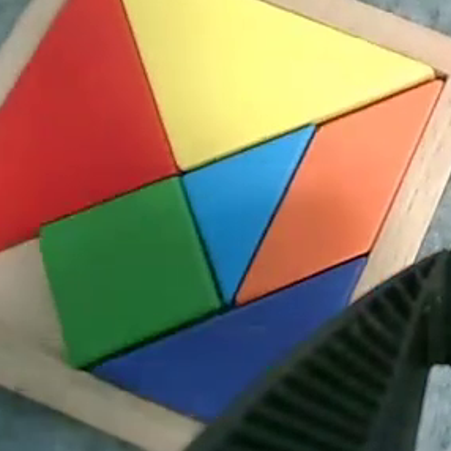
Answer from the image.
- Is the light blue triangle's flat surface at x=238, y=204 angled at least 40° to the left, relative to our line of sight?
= No
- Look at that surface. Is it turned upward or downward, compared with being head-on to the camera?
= Upward
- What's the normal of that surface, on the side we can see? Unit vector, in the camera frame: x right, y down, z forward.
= x=-0.29, y=-0.15, z=-0.95
